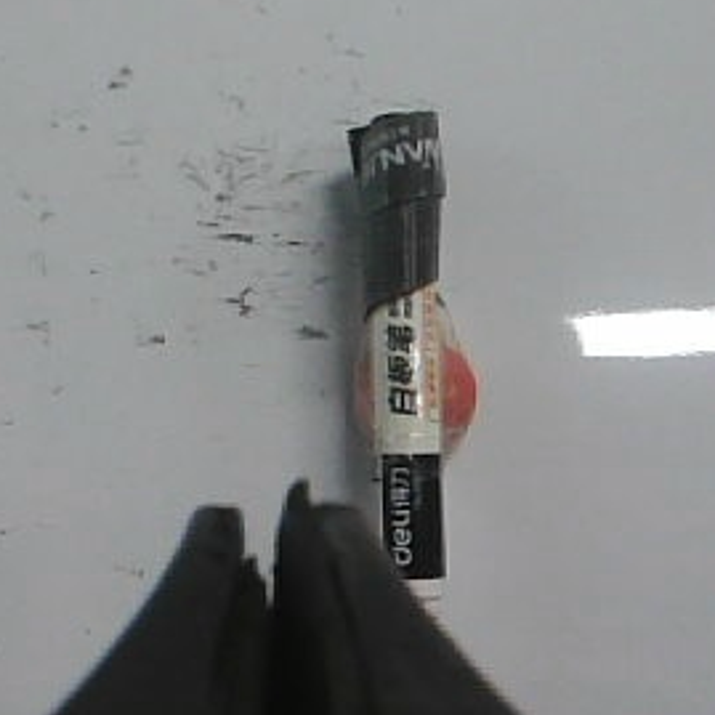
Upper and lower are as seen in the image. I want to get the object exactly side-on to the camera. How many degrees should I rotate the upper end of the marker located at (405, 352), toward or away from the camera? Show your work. Ends: upper (396, 112); lower (416, 597)
Axis, lower to upper (right, down, forward): (-0.04, -1.00, 0.05)
Result: Turn it 3 degrees toward the camera
